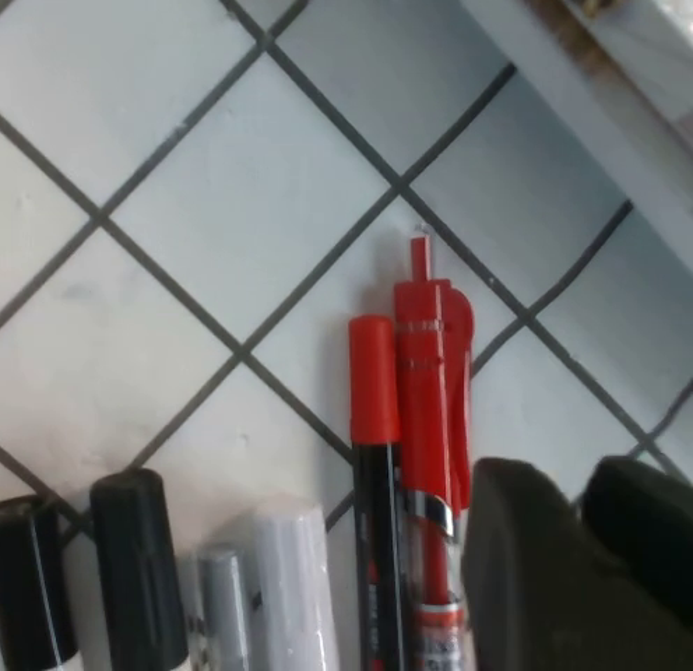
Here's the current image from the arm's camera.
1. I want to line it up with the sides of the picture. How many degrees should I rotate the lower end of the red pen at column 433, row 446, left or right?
turn it 1° left
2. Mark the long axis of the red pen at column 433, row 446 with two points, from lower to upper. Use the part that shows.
column 439, row 670 and column 429, row 236
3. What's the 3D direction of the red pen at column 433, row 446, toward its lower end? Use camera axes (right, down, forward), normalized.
[0.03, 1.00, 0.05]
